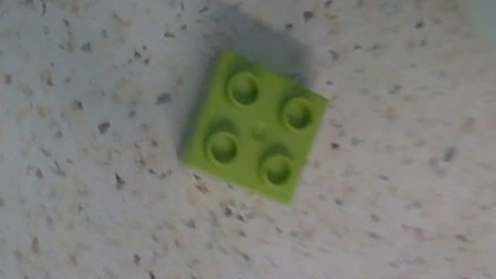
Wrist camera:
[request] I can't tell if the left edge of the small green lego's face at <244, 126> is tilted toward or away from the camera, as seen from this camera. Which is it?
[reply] toward the camera
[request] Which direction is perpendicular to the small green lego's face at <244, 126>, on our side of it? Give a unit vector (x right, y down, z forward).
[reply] x=0.19, y=-0.02, z=-0.98
